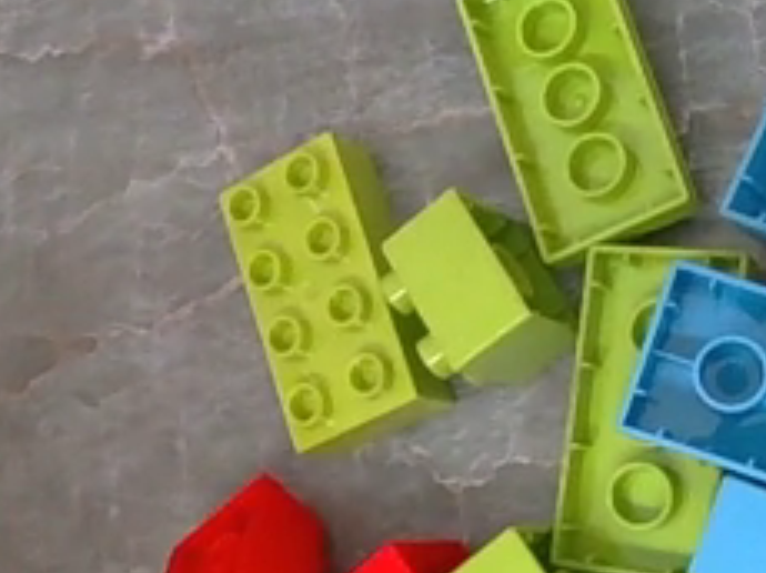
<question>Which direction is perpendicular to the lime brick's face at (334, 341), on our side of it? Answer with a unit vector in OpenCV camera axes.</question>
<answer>x=-0.49, y=-0.17, z=-0.86</answer>
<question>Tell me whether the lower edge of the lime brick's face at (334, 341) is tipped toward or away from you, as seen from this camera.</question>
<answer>toward</answer>
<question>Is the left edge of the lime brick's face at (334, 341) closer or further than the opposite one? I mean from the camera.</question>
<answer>further</answer>
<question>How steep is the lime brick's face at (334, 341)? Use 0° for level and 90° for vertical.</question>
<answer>0 degrees</answer>
